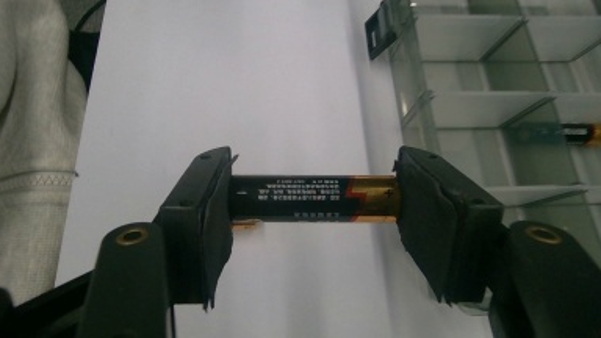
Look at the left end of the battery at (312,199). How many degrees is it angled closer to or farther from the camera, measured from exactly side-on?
Closer by 2°.
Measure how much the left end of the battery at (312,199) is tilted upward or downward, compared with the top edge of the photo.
0°.
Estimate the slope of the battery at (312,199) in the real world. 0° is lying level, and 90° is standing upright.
5°.
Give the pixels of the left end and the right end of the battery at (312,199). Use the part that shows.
(229,198) and (399,199)
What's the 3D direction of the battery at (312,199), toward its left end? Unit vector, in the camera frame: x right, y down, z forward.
(-1.00, 0.00, 0.00)
